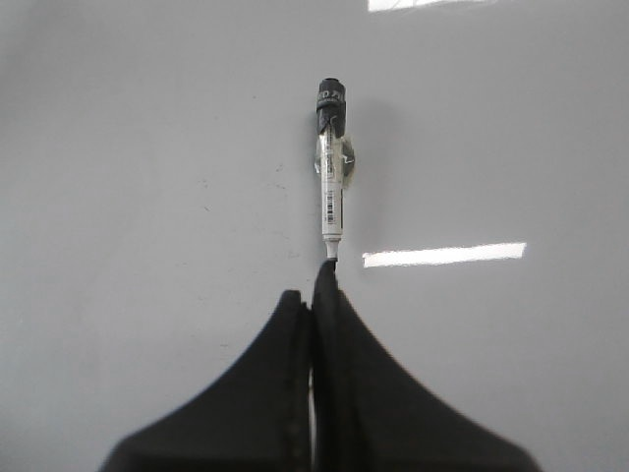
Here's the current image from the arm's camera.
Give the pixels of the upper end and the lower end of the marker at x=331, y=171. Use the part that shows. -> x=329, y=79 and x=333, y=261
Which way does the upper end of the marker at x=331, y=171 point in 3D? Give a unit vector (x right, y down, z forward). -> x=-0.02, y=-1.00, z=0.03
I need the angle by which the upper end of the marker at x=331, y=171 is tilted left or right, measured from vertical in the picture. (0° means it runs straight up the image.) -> left by 1 degree
